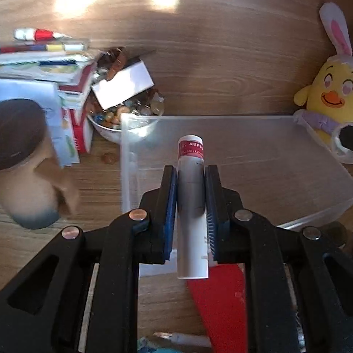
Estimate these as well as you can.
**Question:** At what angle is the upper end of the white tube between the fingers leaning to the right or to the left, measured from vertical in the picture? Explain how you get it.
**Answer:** Ends: upper 189,135; lower 193,279
Result: 2° left

